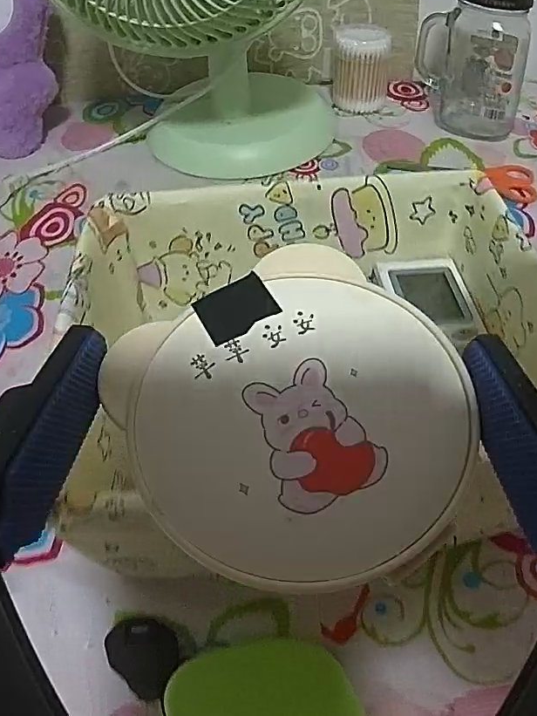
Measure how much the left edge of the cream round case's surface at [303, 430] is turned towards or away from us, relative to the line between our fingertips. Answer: Away by 2°
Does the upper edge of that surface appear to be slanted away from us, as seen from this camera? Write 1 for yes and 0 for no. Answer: 1
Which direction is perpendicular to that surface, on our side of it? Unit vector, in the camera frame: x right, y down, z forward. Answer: x=-0.04, y=-0.46, z=-0.89
